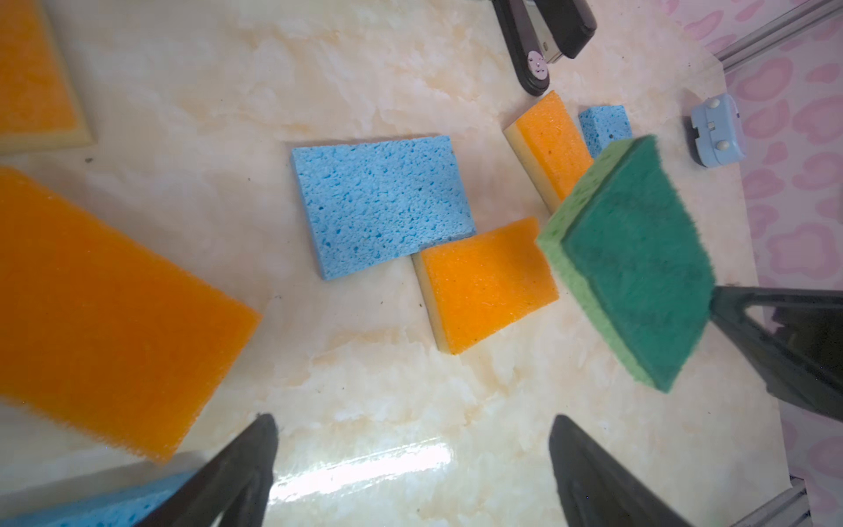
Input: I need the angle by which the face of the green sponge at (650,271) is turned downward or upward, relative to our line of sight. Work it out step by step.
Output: Normal (right, down, forward): (0.39, 0.01, -0.92)
Result: 3° downward
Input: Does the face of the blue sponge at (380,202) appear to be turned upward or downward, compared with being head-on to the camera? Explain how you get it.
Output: Normal (right, down, forward): (0.47, -0.14, -0.87)
Result: Upward
